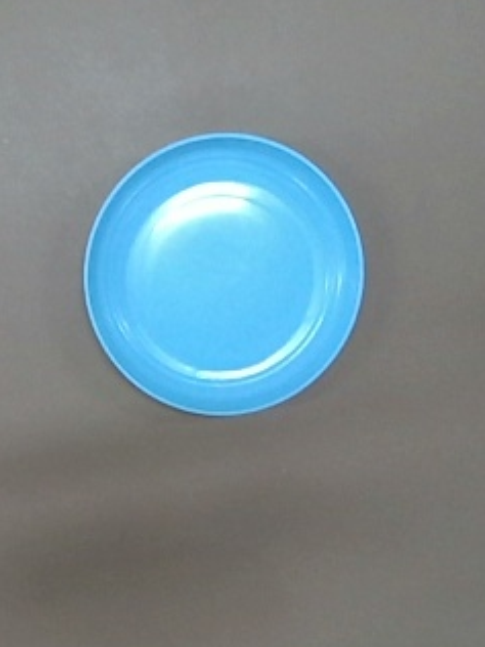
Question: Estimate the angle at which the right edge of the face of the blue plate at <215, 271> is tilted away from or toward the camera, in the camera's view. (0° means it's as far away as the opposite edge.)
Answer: Away from the camera by 6 degrees.

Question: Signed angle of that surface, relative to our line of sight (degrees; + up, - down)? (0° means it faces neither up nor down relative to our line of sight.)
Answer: -2

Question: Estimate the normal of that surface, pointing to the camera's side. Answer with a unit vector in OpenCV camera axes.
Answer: (0.14, 0.10, -0.99)

